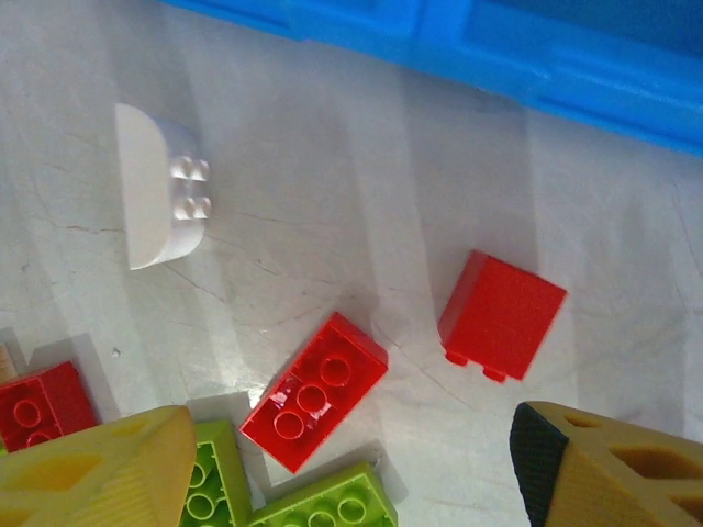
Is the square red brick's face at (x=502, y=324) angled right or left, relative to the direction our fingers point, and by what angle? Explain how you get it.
Normal (right, down, forward): [-0.13, 0.11, -0.99]
Fingers: [-0.01, -0.44, 0.90]
Result: 8 degrees left
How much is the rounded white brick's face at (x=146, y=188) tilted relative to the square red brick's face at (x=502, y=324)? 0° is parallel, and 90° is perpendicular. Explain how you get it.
Normal (right, down, forward): [-0.11, 0.14, -0.98]
Other normal: [-0.13, 0.11, -0.99]
Result: 2 degrees
